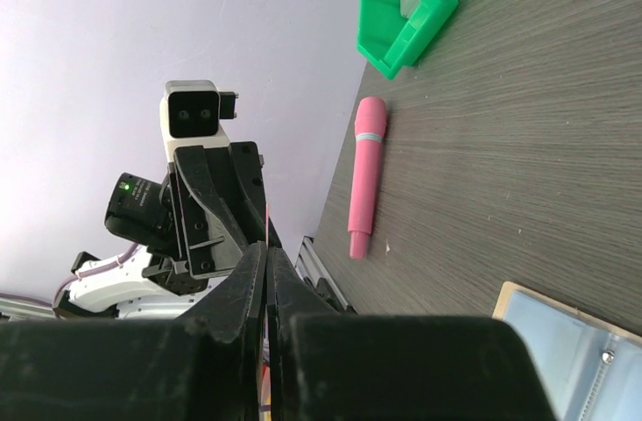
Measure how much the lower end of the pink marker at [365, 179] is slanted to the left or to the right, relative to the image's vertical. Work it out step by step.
Ends: lower [357, 258]; upper [373, 96]
Result: 6 degrees left.
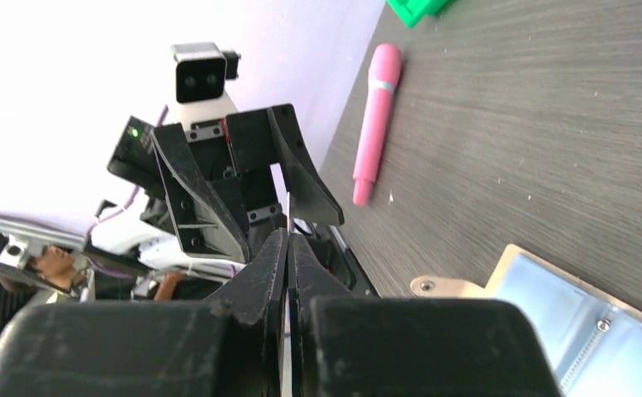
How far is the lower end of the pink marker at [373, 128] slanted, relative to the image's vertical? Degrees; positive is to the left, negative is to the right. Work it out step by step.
Ends: lower [358, 205]; upper [390, 44]
Result: 11
